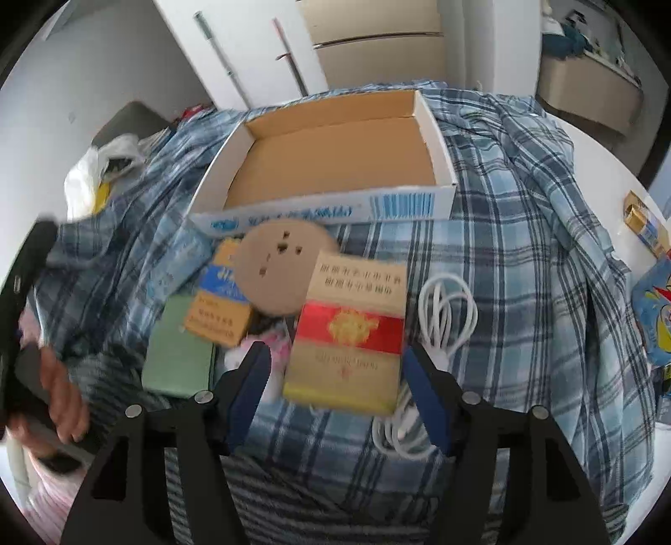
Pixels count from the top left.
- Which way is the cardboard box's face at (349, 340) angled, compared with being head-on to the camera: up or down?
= up
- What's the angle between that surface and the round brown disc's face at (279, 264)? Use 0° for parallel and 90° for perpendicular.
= 6 deg
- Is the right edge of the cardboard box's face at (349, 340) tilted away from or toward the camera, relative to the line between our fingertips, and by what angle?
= 1 deg toward the camera
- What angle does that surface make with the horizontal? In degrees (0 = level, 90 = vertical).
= 13 deg
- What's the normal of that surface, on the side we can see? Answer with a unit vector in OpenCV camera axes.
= x=-0.01, y=-0.56, z=-0.83
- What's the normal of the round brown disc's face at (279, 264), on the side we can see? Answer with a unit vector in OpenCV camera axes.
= x=-0.01, y=-0.46, z=-0.89
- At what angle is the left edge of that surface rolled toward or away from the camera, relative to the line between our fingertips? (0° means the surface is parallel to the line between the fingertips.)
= 1 deg away from the camera
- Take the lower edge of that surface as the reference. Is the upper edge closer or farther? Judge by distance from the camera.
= farther
